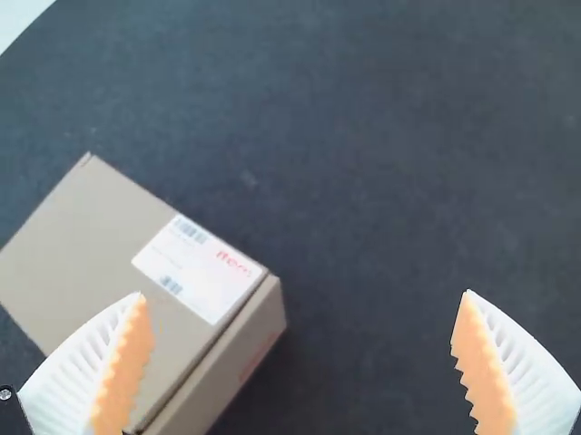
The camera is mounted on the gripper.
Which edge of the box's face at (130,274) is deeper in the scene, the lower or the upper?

The upper edge.

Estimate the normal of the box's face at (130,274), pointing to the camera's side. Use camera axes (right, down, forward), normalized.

[-0.06, -0.54, -0.84]

